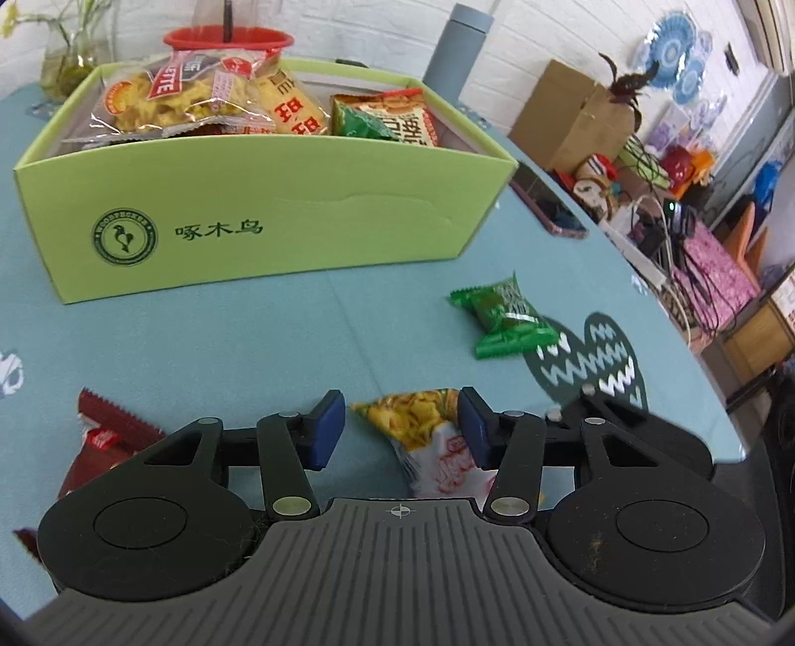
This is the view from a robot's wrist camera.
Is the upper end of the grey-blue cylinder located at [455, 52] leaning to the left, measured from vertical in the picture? no
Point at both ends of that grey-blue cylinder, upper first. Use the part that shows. [475, 9] and [436, 97]
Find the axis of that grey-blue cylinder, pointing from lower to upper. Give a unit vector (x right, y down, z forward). [0.32, -0.61, -0.73]
